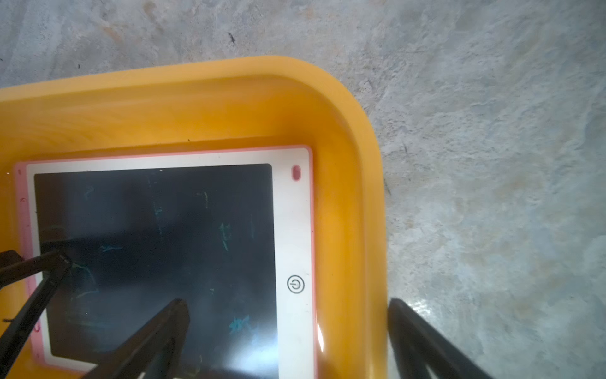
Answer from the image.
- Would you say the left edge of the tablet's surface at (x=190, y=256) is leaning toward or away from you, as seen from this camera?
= away
